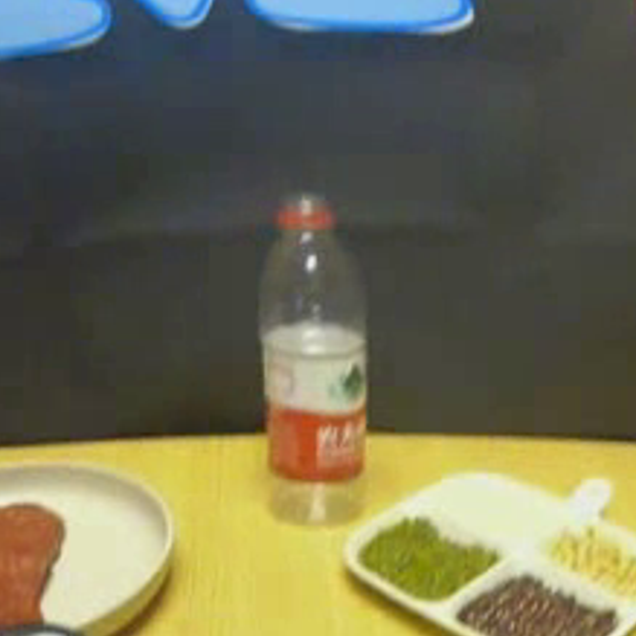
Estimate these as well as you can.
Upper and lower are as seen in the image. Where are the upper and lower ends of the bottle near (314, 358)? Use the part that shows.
(303, 195) and (314, 523)
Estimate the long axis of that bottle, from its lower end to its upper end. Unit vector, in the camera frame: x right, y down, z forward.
[0.00, -0.99, -0.16]
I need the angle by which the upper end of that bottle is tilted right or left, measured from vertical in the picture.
left by 2°
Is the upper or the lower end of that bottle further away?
the lower end
